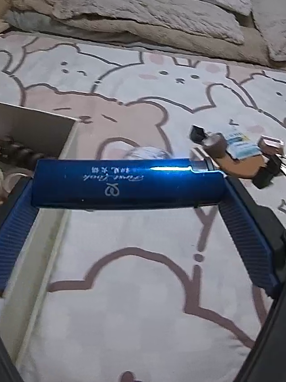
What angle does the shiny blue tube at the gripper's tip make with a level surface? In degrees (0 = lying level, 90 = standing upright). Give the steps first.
Ends: right (225, 183); left (31, 183)
Axis, left to right (right, down, forward): x=1.00, y=-0.01, z=0.09
Up: x=0.13, y=-0.65, z=-0.75
Result: 4 deg

